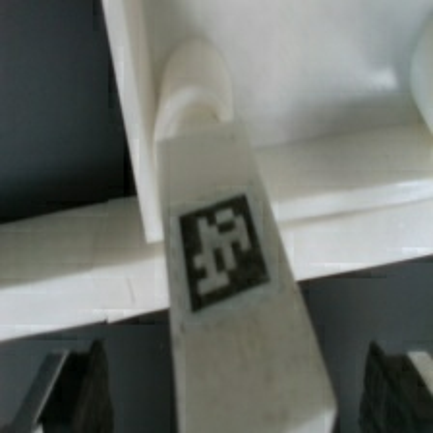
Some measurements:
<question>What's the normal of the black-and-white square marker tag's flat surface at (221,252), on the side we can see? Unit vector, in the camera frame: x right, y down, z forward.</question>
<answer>[-0.07, -0.75, -0.66]</answer>
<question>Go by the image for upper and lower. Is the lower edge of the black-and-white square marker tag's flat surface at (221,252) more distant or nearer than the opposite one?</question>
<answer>nearer</answer>
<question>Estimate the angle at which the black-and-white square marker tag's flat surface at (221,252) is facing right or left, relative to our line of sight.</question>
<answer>5 degrees left</answer>
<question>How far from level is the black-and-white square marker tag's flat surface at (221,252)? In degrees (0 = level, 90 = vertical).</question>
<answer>89 degrees</answer>
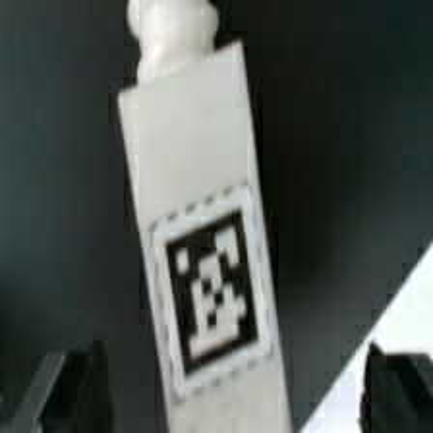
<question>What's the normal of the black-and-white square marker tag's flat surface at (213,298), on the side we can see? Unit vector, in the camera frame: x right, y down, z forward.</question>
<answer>[0.05, 0.11, -0.99]</answer>
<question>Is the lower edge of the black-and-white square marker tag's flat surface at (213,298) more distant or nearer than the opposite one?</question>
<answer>more distant</answer>
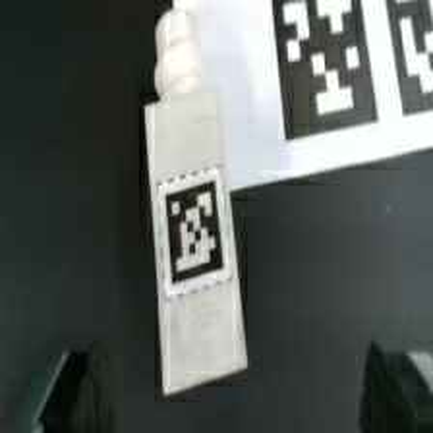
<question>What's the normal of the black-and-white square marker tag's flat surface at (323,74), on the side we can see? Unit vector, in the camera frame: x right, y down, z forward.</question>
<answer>[0.00, -0.20, -0.98]</answer>
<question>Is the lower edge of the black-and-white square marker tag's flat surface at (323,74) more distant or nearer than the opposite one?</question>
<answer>nearer</answer>
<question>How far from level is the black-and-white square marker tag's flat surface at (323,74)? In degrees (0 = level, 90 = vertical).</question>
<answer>0 degrees</answer>
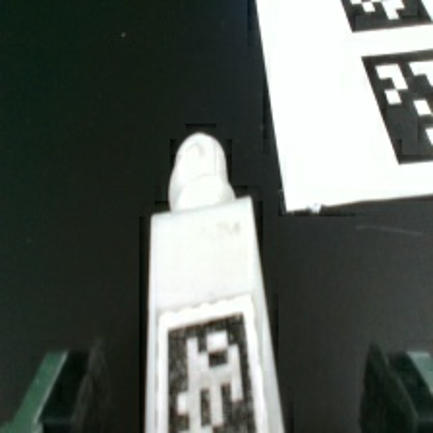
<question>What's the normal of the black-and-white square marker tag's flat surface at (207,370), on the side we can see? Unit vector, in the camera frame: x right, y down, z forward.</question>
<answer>[-0.06, -0.66, -0.74]</answer>
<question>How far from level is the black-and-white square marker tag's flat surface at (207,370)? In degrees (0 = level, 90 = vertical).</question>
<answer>1 degree</answer>
